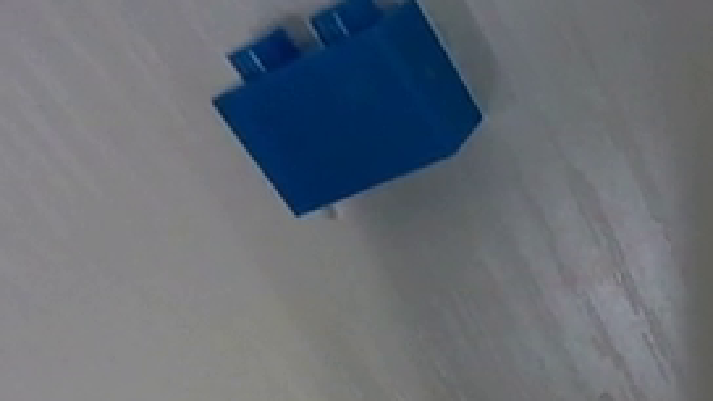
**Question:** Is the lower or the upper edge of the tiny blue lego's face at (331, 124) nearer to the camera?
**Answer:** The upper edge.

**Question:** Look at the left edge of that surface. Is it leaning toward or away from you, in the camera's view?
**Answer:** Away from me.

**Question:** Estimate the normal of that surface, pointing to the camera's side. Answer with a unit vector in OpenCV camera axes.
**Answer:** x=-0.27, y=0.36, z=-0.89

